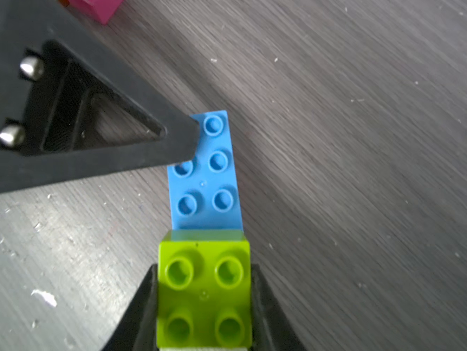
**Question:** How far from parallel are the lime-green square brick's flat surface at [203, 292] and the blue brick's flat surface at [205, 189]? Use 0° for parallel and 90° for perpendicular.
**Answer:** 2 degrees

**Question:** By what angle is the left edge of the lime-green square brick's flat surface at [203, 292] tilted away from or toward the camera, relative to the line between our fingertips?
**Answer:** away by 3 degrees

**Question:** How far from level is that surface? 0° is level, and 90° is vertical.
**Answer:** 3 degrees

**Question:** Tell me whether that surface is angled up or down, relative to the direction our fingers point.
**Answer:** up

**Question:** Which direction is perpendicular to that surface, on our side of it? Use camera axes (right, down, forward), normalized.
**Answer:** (0.03, -0.09, -1.00)

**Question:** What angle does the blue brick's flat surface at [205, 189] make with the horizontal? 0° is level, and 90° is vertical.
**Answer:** 1 degree

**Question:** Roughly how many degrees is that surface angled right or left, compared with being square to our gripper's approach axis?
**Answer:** left by 2 degrees

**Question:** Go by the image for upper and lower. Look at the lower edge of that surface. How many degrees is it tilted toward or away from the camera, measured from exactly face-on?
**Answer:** toward by 1 degree

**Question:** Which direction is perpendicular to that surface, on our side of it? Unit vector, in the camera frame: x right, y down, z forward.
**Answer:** (0.06, -0.08, -1.00)

